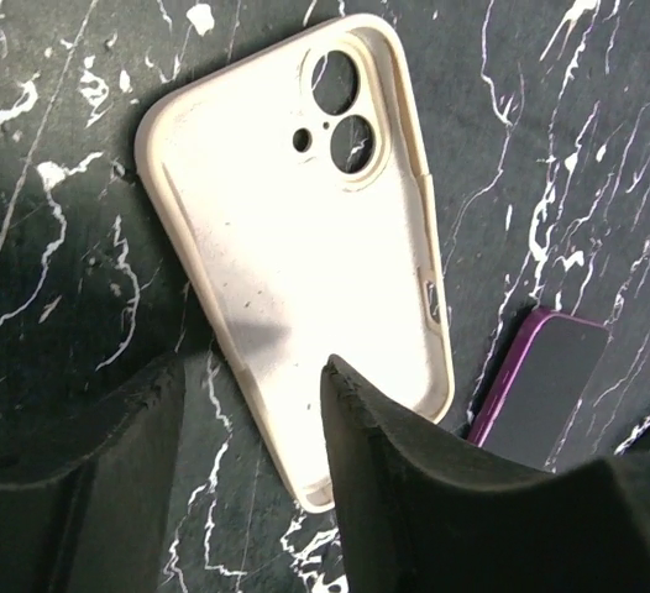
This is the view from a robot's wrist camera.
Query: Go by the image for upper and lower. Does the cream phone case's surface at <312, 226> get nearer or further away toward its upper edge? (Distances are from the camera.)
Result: Nearer.
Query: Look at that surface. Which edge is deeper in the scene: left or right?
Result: The right edge.
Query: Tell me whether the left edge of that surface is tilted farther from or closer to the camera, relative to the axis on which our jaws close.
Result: Closer to the camera.
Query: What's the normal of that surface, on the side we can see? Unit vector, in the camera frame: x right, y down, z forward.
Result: [0.60, 0.33, -0.73]
